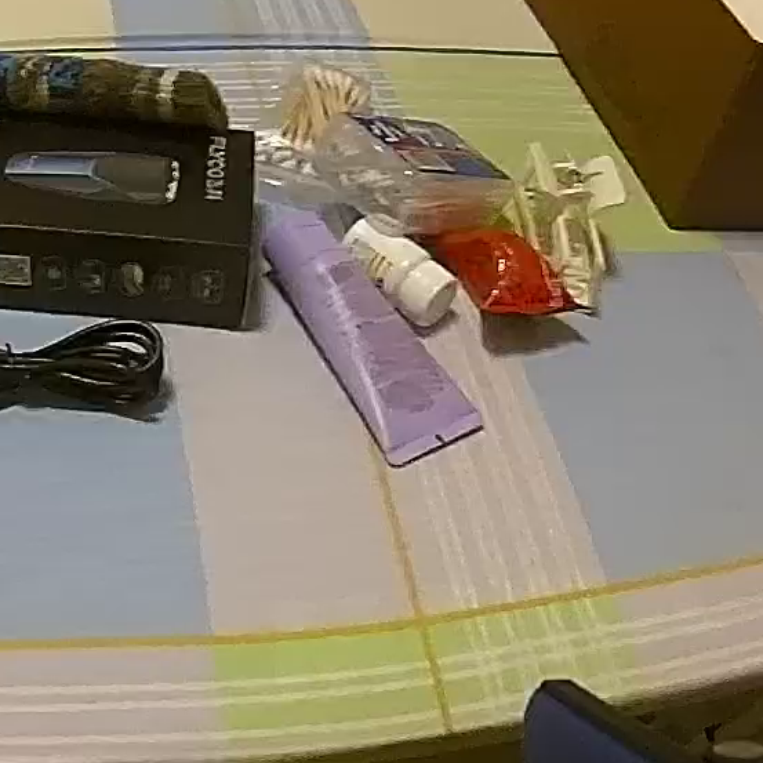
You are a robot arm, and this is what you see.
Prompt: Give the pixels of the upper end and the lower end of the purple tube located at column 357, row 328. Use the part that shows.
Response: column 266, row 205 and column 445, row 453

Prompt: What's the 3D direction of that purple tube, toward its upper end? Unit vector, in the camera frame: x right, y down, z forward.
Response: (-0.56, -0.79, 0.26)

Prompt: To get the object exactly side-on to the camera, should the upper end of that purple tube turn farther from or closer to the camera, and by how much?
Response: Turn it 19° closer to the camera.

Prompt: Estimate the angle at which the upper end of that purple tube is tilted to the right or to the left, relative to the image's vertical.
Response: 36° left.

